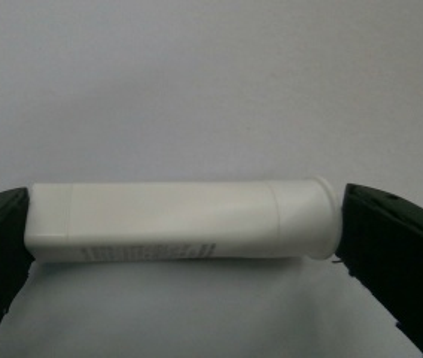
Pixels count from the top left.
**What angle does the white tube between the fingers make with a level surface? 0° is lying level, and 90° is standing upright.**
3 degrees

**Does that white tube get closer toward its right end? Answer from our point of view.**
no

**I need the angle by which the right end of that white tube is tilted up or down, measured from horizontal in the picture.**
0 degrees

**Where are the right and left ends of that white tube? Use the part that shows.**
341,221 and 26,223

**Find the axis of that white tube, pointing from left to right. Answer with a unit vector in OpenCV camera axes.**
(0.98, 0.00, 0.22)

